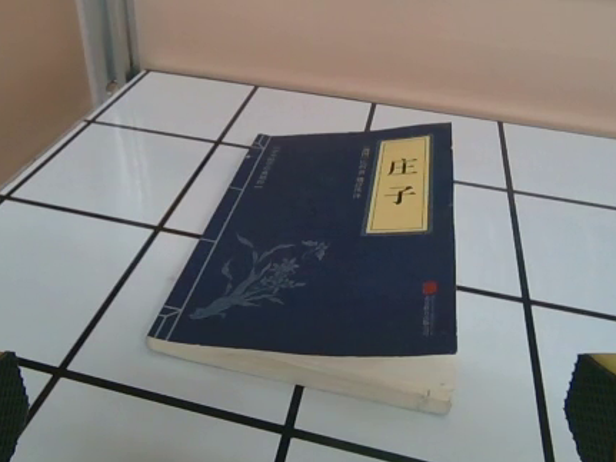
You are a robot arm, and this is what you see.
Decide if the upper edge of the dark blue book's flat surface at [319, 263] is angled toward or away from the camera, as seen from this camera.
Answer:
away from the camera
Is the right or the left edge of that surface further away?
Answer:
the left edge
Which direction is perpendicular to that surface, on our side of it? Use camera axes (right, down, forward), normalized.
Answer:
(-0.16, -0.78, -0.60)
